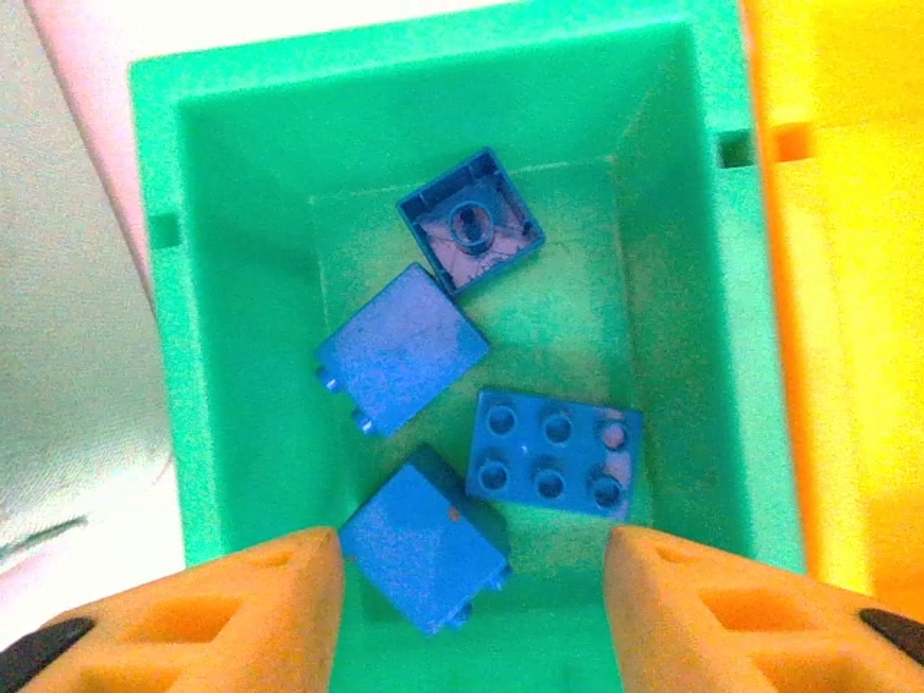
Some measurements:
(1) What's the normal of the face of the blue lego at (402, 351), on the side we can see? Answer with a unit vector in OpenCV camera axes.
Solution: (-0.06, 0.02, -1.00)
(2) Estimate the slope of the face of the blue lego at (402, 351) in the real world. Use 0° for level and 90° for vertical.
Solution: 2°
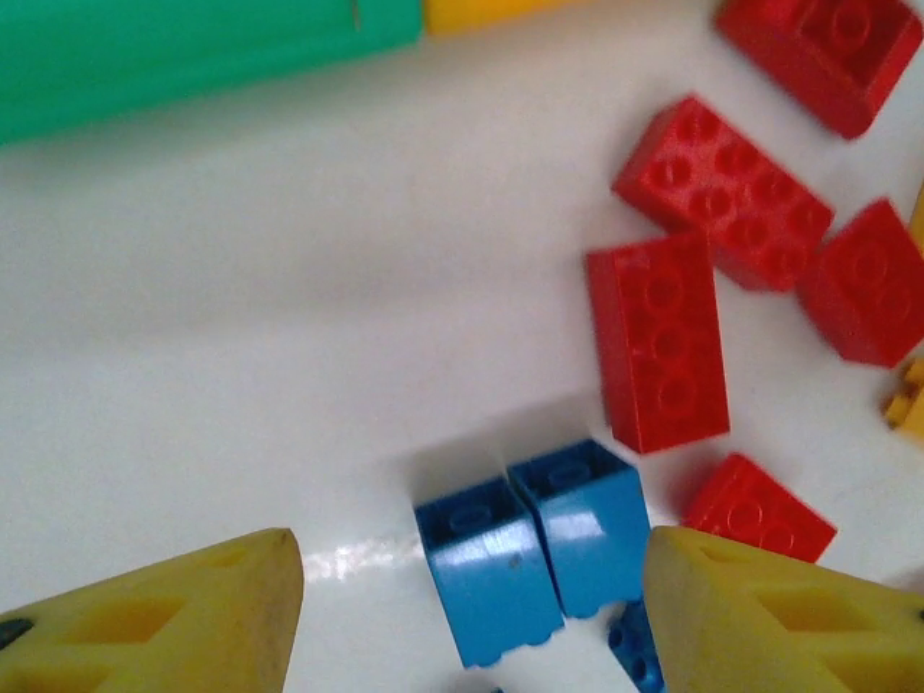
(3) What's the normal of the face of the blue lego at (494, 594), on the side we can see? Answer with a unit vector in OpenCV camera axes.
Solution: (0.20, 0.13, -0.97)
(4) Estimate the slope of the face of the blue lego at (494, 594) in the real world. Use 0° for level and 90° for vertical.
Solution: 1°
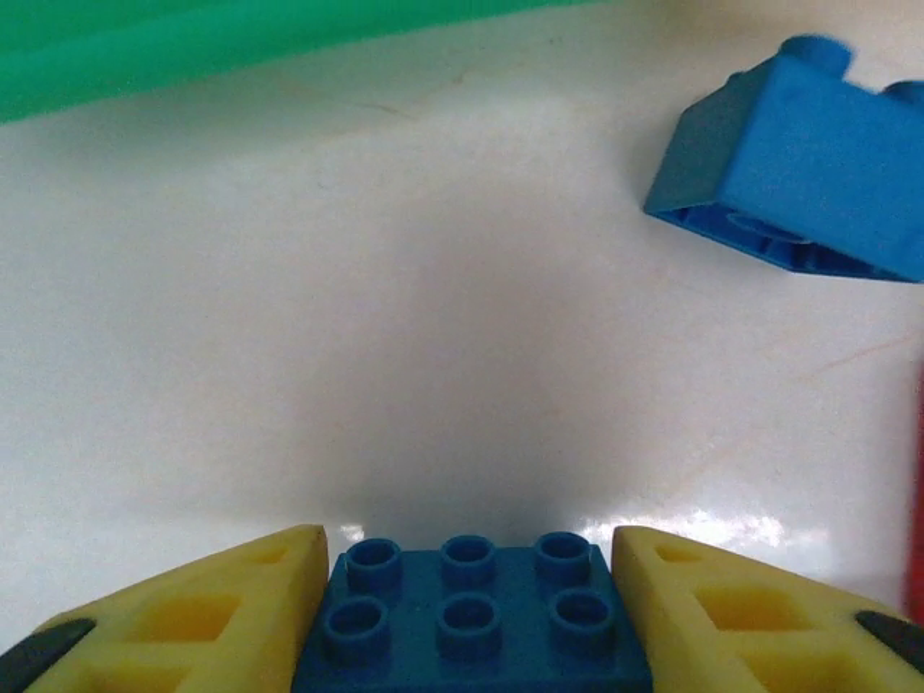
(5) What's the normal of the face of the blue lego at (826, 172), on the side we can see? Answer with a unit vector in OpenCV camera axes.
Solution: (0.00, 0.21, -0.98)
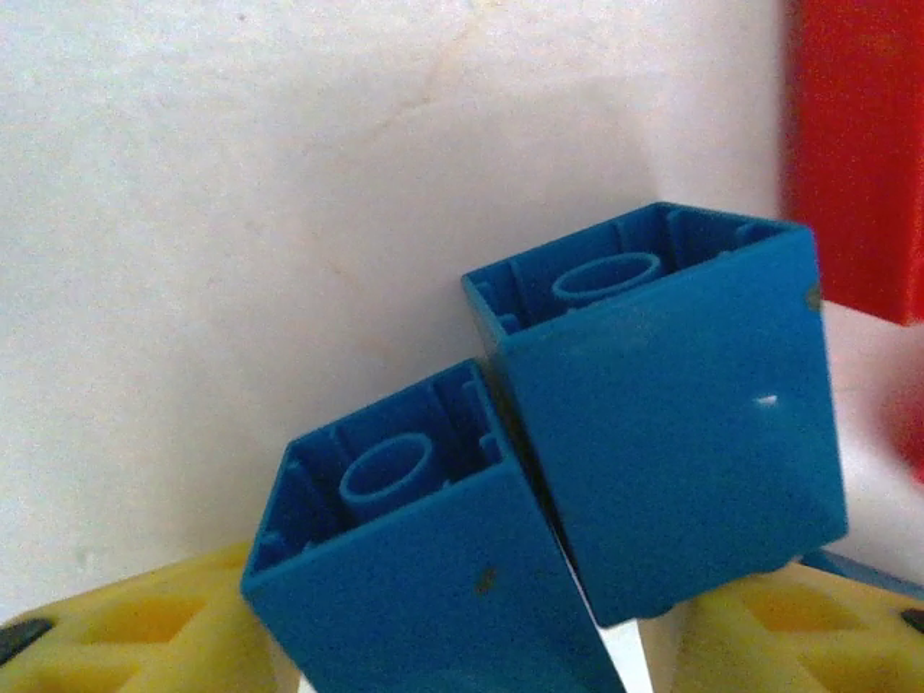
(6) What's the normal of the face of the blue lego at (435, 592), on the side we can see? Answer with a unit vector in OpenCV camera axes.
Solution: (0.09, 0.31, -0.95)
